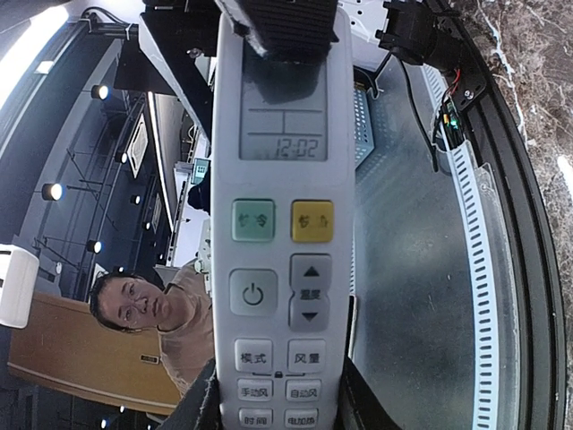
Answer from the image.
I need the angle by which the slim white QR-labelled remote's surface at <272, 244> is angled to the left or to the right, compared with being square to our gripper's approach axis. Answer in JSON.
{"direction": "right", "degrees": 1}
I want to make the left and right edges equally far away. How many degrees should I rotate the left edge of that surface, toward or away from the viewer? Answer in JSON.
{"turn": "none", "degrees": 0}
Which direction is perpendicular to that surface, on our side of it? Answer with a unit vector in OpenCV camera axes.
[0.04, 0.06, -1.00]
